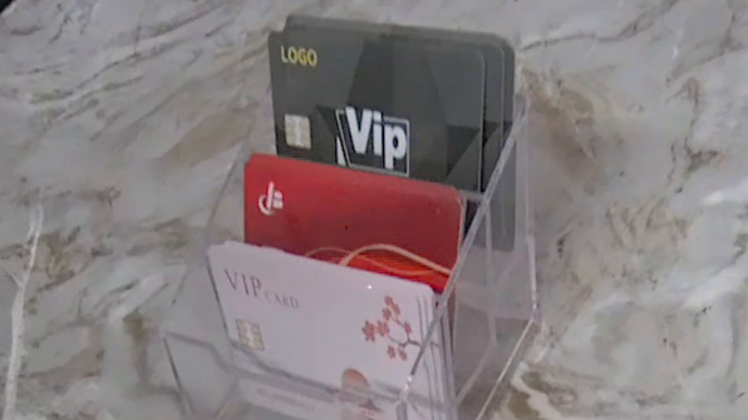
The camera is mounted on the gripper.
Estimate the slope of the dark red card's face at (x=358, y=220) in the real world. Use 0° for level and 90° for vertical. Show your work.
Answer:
Normal (right, down, forward): x=-0.57, y=-0.09, z=-0.81
Up: x=-0.31, y=-0.75, z=-0.58
Result: 44°
